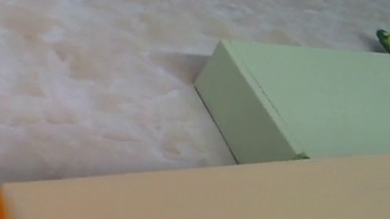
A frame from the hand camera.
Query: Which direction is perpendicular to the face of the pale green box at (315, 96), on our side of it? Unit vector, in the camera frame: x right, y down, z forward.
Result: (0.44, -0.69, -0.58)
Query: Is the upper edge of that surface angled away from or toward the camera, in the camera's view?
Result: away
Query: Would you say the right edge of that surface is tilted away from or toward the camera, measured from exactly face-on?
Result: away
